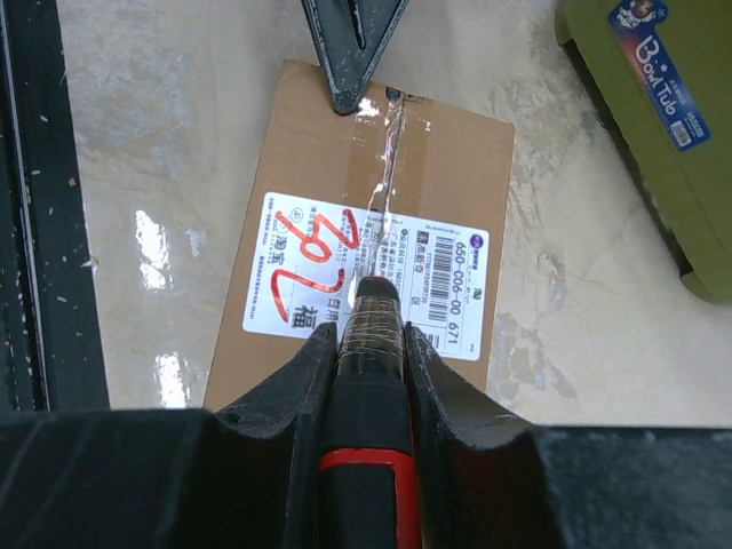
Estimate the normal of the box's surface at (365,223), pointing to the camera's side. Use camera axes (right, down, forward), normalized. x=0.18, y=-0.15, z=-0.97
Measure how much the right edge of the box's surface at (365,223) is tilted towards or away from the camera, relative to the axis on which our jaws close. away by 12 degrees
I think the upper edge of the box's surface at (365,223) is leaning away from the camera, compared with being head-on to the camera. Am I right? yep
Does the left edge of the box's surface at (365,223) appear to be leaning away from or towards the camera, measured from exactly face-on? towards
